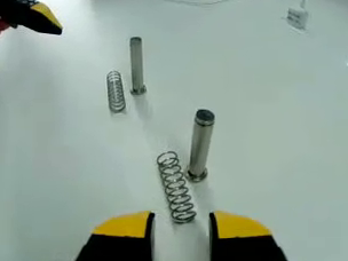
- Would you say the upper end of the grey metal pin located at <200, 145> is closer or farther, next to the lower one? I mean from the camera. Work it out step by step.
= Ends: upper <206, 109>; lower <194, 181>
Axis, lower to upper (right, down, forward): x=0.03, y=-0.70, z=-0.72
Result: closer
